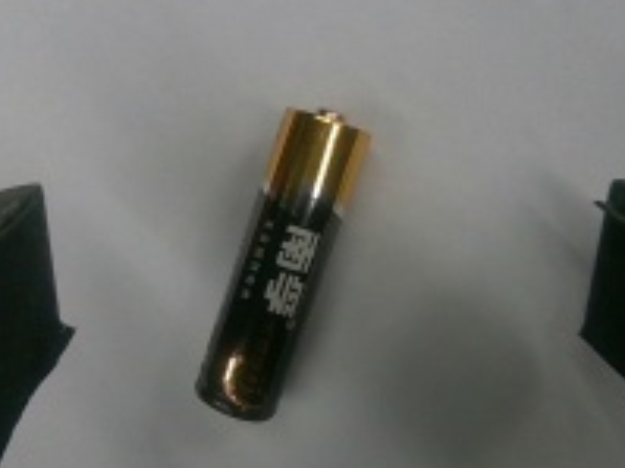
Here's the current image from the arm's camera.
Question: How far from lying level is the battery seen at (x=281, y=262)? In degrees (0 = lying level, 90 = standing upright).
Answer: 2°

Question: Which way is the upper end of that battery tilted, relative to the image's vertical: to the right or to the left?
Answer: right

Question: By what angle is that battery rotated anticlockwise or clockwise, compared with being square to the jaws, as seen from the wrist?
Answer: 19° clockwise

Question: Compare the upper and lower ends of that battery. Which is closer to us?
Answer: upper

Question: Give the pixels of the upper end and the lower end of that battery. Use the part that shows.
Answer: (x=334, y=112) and (x=227, y=414)

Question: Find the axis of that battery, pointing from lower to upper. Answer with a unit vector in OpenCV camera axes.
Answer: [0.34, -0.94, -0.08]

